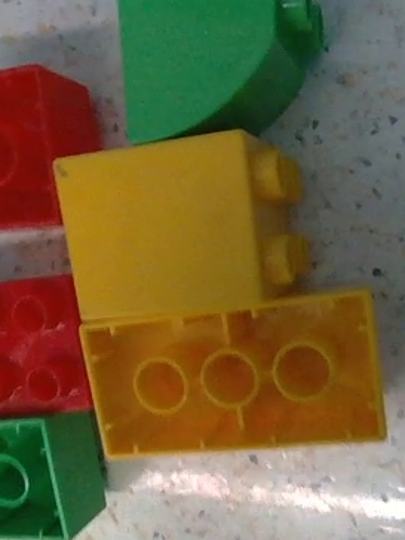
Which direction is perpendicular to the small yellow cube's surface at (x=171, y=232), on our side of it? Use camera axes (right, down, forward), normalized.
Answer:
[-0.33, 0.07, -0.94]
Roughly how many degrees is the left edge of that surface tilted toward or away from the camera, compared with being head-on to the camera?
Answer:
Away from the camera by 22 degrees
